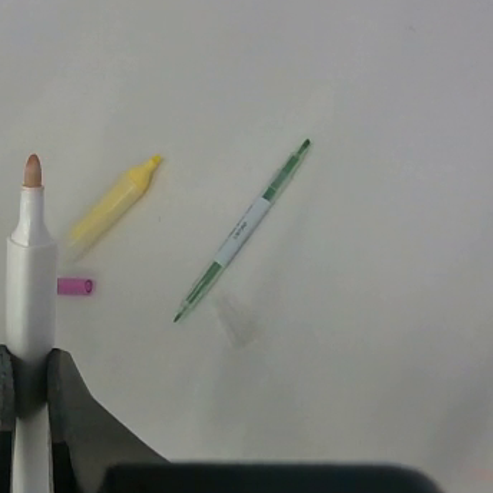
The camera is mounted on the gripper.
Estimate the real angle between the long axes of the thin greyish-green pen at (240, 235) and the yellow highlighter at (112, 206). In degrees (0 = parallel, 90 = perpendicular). 12°
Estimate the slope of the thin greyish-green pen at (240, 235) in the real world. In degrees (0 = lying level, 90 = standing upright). 0°
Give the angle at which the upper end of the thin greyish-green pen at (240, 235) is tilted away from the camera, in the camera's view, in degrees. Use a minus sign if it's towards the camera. 8
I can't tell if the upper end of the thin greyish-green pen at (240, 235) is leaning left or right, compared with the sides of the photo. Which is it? Right
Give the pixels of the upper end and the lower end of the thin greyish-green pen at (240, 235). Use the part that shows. (310, 140) and (175, 321)
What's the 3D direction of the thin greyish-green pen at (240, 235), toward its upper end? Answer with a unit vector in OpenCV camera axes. x=0.57, y=-0.81, z=0.12
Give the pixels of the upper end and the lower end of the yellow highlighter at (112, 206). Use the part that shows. (161, 156) and (65, 254)
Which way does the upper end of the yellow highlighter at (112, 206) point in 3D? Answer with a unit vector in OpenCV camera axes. x=0.72, y=-0.70, z=0.03
